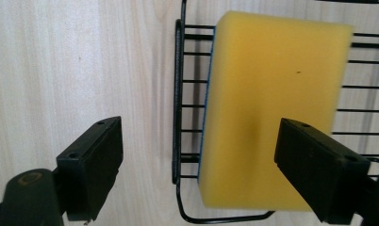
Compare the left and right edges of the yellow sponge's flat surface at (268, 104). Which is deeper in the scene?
The right edge.
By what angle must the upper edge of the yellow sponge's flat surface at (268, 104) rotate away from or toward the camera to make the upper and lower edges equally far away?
Turn it away from the camera by 8°.
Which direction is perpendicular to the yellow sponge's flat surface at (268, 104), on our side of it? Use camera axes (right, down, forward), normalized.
[0.09, 0.17, -0.98]
